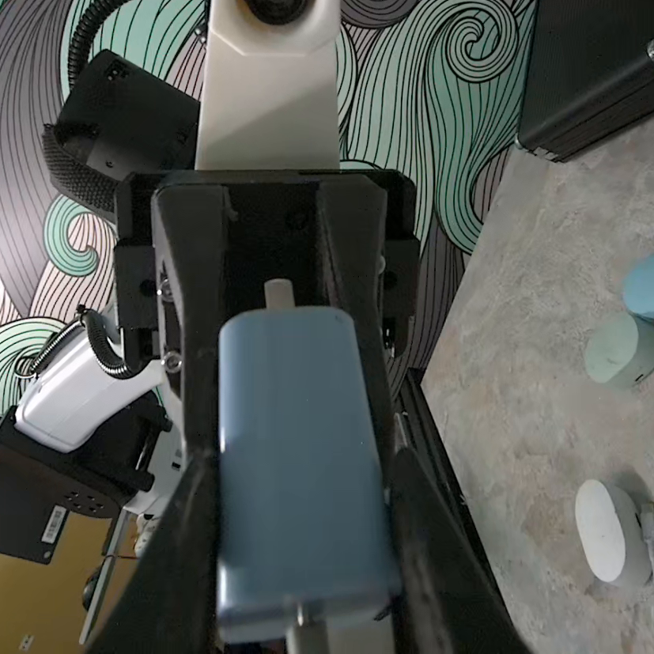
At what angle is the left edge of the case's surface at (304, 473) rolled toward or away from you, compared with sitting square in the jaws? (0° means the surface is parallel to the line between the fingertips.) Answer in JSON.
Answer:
{"direction": "toward", "degrees": 4}
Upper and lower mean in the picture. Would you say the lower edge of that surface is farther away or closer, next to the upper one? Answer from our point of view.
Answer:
closer
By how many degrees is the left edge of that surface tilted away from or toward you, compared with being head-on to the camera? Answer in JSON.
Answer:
{"direction": "toward", "degrees": 5}
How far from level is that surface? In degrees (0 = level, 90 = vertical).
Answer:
78°
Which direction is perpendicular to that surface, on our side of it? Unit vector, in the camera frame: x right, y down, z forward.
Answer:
(0.11, -0.46, -0.88)
